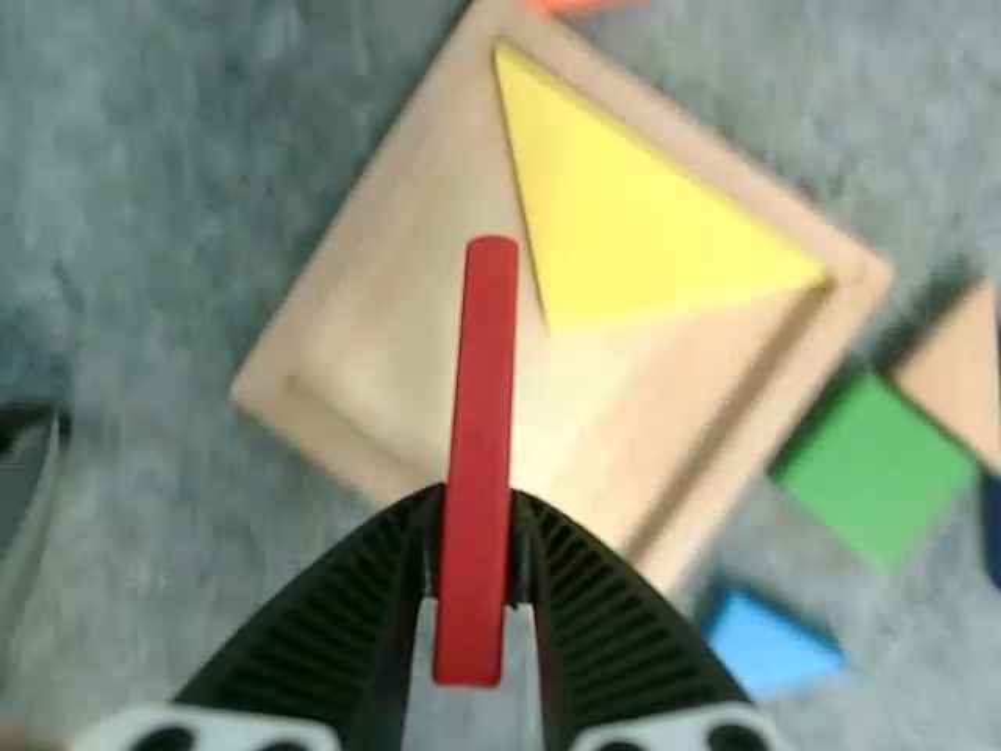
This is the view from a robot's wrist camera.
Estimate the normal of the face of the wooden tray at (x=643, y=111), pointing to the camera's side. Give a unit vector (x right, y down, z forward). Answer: x=-0.16, y=0.14, z=-0.98
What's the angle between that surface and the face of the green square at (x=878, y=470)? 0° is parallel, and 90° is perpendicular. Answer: 5 degrees
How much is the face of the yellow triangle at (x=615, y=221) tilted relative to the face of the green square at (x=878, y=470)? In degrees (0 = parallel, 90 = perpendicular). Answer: 1 degree
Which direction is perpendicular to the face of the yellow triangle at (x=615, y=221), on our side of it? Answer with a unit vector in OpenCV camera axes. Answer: x=-0.11, y=0.04, z=-0.99
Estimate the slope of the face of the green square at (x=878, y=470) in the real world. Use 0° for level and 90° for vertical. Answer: 1 degree
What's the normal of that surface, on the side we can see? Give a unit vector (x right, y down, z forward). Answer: x=-0.12, y=0.06, z=-0.99
